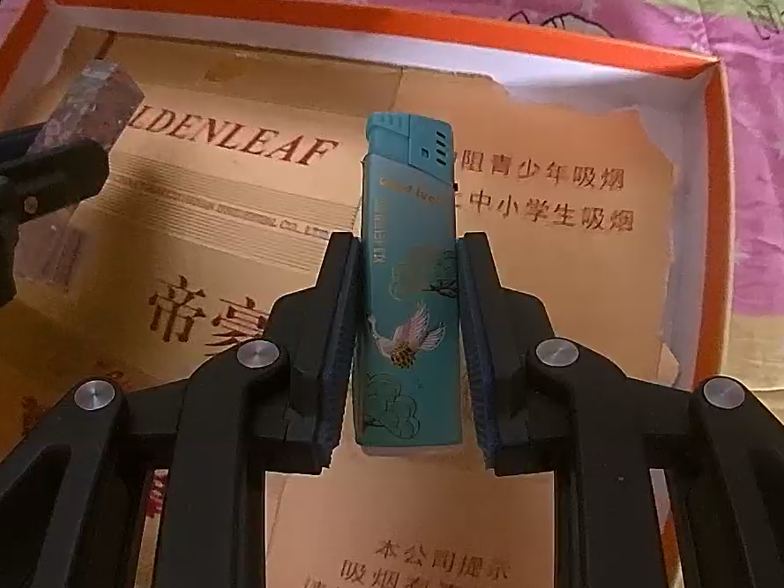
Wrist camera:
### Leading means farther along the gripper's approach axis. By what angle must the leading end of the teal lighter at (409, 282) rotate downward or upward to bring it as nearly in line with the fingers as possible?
Turn it down by 42 degrees

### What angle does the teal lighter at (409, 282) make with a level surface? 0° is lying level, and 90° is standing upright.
2 degrees

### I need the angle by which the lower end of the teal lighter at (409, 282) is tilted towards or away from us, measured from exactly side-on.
Towards by 17 degrees

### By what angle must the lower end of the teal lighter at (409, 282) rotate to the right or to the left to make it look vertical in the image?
Turn it left by 1 degree

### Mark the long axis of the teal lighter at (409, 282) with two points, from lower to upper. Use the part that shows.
(411, 450) and (406, 112)

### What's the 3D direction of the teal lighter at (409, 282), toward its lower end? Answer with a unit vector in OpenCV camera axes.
x=0.00, y=0.97, z=-0.24

